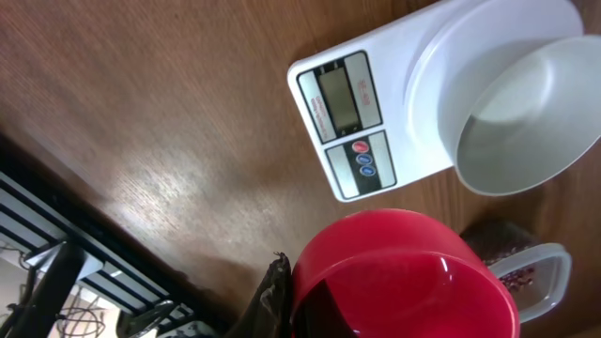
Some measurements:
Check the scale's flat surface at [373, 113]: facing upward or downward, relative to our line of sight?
down
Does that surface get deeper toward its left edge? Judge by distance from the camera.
nope
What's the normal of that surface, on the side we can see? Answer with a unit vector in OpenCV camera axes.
(0.07, 0.60, -0.80)
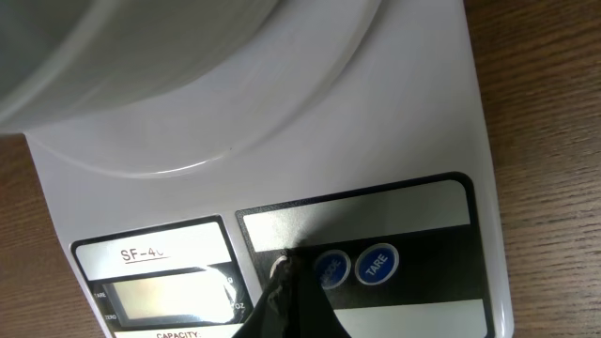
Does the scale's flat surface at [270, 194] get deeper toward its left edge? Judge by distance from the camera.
yep
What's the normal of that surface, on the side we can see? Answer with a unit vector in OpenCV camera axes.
(-0.22, 0.26, -0.94)
